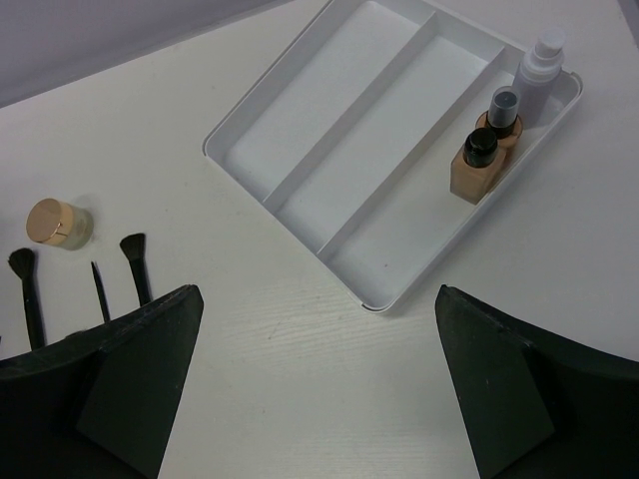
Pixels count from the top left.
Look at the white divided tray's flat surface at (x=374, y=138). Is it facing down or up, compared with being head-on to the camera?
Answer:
up
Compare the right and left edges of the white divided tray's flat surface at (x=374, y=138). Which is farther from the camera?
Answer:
the left edge
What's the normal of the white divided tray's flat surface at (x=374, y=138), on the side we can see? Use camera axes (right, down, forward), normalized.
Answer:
(-0.29, -0.23, -0.93)
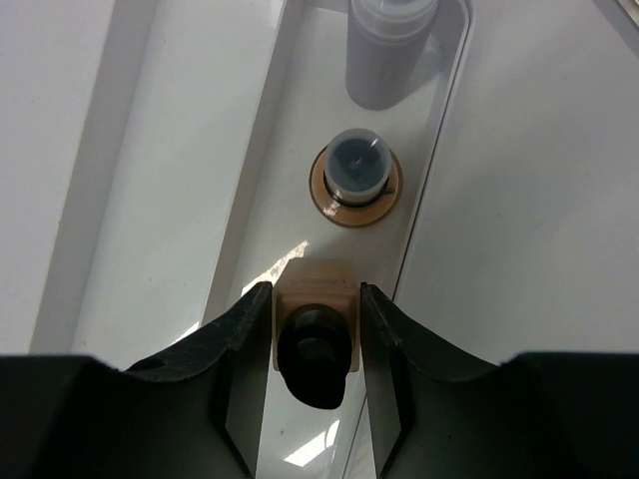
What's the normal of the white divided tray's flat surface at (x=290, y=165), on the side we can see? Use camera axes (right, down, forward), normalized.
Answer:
(-0.07, 0.01, -1.00)
